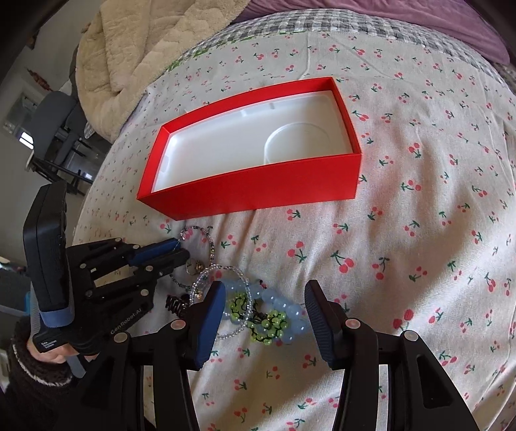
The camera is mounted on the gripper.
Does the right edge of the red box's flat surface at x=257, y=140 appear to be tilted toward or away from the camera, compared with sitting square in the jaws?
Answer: Toward
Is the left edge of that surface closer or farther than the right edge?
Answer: Farther
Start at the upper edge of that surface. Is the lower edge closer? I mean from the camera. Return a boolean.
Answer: True
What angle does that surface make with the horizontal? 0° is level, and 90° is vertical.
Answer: 5°
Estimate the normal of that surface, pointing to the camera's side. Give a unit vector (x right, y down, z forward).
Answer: [-0.34, -0.27, -0.90]
